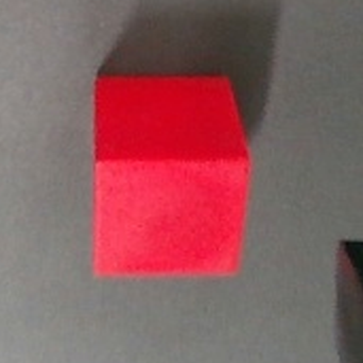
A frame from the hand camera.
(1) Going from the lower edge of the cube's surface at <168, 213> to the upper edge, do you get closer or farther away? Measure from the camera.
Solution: Closer
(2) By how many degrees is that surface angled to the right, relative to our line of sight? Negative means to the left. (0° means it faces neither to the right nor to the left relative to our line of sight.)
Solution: 6
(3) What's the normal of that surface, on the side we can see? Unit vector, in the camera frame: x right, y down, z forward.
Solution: x=0.10, y=0.56, z=-0.82
